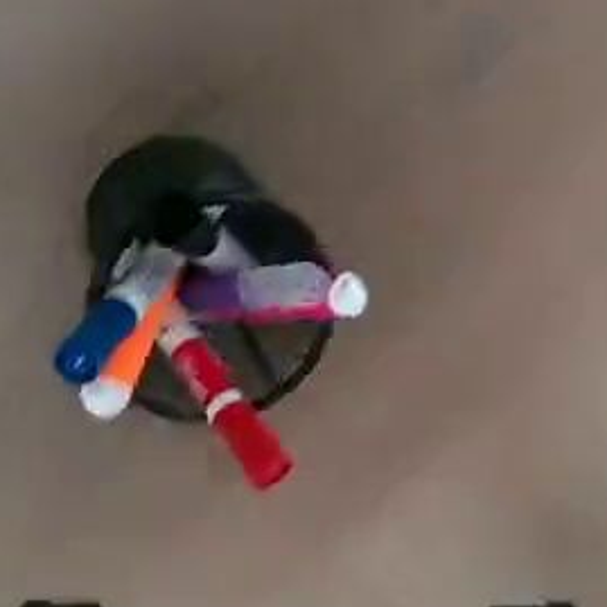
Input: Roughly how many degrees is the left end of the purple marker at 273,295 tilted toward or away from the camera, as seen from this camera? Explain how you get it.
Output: Ends: left 179,298; right 366,293
Axis, right to left (right, down, forward): [-0.80, 0.02, 0.60]
Result: 40 degrees away from the camera
